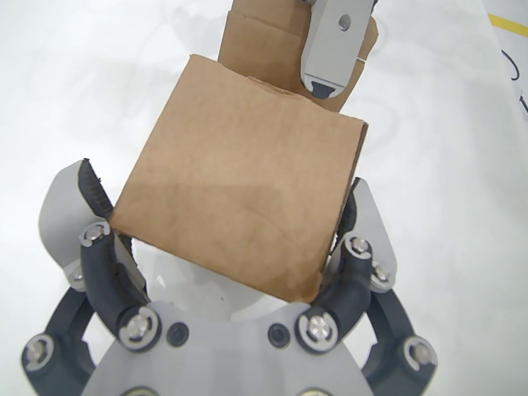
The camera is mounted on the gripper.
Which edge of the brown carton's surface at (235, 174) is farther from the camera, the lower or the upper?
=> Upper
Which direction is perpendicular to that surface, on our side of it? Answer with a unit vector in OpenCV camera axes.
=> (0.23, -0.20, -0.95)
